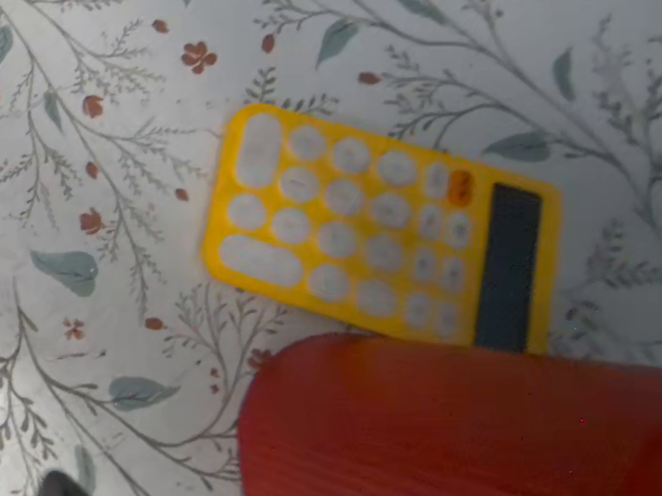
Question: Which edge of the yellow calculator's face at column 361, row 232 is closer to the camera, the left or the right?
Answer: left

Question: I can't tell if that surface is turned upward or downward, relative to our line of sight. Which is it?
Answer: up

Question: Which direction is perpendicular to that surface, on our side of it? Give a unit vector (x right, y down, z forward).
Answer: [0.58, -0.12, -0.81]

